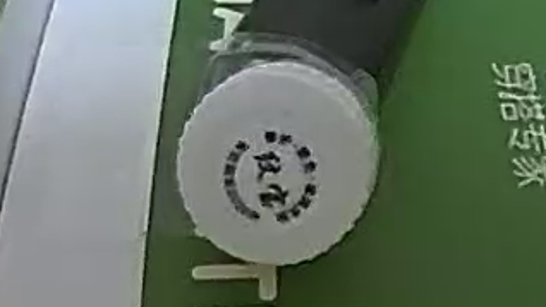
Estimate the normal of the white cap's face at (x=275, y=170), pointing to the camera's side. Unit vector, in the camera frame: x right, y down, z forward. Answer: [-0.04, 0.08, -1.00]
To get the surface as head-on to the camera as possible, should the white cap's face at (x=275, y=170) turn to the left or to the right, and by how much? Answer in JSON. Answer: {"turn": "right", "degrees": 2}
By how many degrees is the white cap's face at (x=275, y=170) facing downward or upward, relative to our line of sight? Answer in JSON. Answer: {"direction": "down", "degrees": 6}
